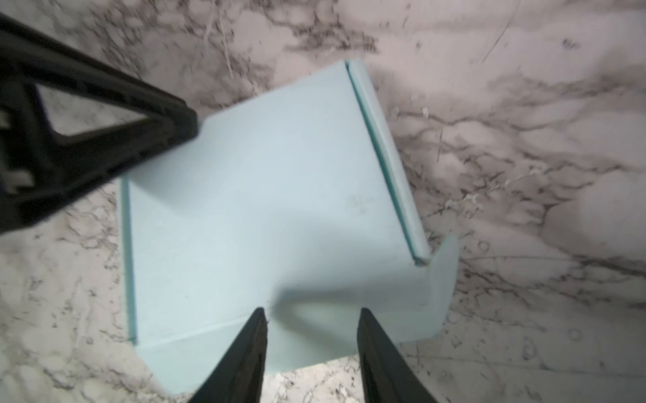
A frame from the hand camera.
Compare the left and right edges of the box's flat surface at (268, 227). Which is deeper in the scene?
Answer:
The left edge.
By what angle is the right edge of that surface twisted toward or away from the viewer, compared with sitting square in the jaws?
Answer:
13 deg toward the viewer.
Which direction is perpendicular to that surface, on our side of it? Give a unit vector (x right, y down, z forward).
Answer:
[-0.17, -0.16, -0.97]
